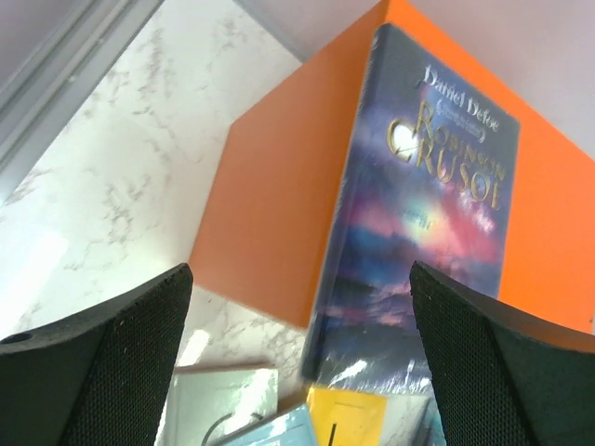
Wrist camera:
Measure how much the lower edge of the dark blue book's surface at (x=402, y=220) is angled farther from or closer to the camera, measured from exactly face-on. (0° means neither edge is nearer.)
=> 5° closer
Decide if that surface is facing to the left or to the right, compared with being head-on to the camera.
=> right
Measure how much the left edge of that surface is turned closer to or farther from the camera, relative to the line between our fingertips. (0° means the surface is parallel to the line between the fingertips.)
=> 30° closer
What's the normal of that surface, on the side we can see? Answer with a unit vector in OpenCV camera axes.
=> x=0.49, y=-0.06, z=-0.87
